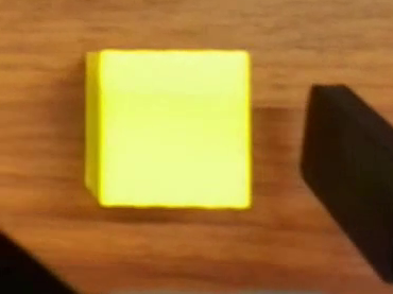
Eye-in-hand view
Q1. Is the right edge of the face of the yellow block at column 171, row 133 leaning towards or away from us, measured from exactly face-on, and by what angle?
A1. 10° away from us.

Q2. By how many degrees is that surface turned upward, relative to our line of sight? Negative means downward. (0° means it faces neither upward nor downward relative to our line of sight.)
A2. -2

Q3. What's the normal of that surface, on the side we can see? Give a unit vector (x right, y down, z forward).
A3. (0.21, 0.05, -0.98)

